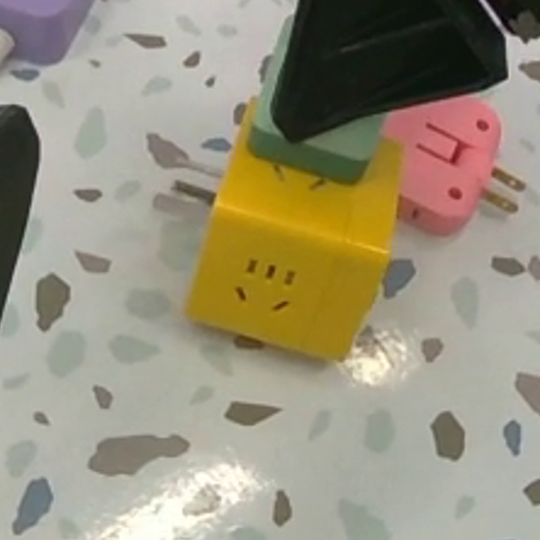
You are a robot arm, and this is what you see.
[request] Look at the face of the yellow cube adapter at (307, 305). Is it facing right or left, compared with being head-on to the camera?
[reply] Left
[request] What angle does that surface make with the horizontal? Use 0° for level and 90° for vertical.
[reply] 77 deg
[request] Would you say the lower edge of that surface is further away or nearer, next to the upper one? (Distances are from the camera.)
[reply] Further away
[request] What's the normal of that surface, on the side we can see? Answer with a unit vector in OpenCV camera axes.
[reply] x=-0.18, y=0.72, z=-0.67
